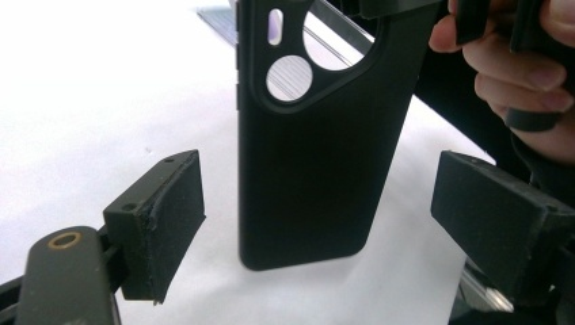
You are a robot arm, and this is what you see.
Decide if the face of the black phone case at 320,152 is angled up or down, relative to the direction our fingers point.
Down.

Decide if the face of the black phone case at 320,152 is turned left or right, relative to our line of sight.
Right.

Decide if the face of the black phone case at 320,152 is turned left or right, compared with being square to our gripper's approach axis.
Right.

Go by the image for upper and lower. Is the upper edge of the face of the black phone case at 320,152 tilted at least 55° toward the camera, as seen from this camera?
No.

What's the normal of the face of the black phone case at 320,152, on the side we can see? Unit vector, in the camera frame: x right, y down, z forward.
(0.25, 0.54, -0.80)

